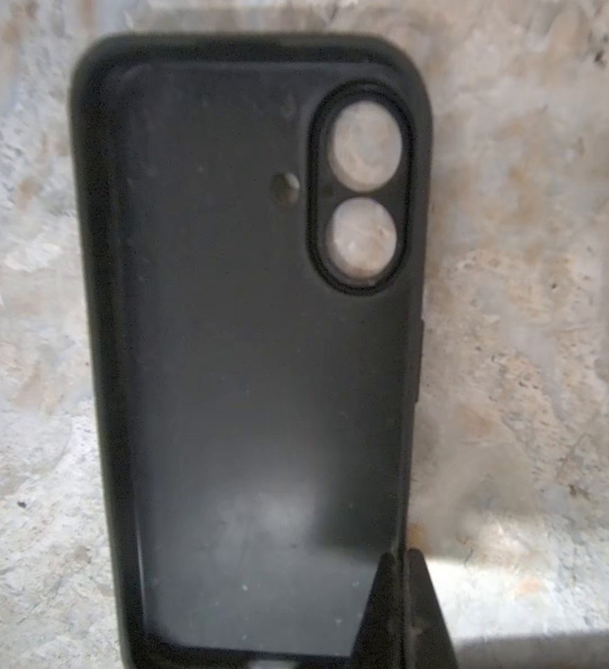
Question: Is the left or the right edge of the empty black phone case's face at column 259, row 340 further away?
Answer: left

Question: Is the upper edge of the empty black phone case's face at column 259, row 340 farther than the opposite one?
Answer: no

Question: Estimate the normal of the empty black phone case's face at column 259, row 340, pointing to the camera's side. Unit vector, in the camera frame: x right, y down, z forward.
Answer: (-0.34, 0.16, -0.93)

